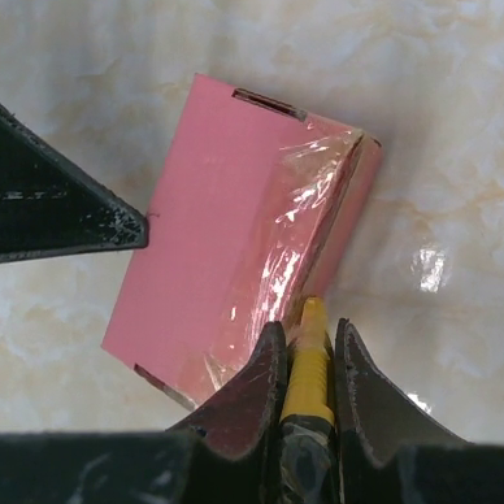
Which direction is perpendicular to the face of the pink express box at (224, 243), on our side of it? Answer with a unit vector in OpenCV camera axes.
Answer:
[-0.53, -0.02, -0.85]
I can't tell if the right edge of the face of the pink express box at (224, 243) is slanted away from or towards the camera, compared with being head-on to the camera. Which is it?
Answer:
Towards
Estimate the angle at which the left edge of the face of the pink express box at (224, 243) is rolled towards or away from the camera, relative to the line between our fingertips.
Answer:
Away by 24 degrees
